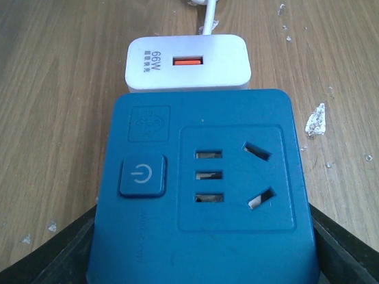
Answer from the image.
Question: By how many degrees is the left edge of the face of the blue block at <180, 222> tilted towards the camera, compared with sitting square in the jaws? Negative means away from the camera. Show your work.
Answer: Normal (right, down, forward): [-0.09, -0.34, -0.94]
Line between the fingertips: [1.00, -0.01, -0.06]
Result: -2

